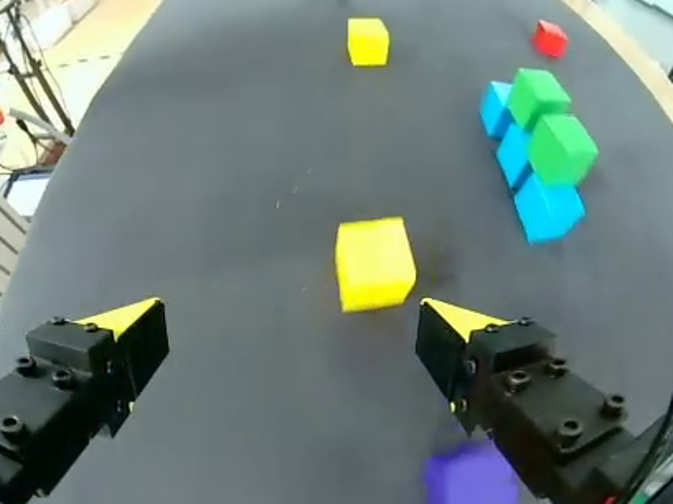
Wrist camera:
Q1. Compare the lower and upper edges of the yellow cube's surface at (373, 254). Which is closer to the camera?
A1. the lower edge

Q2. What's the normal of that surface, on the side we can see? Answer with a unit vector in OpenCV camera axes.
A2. (0.05, -0.45, -0.89)

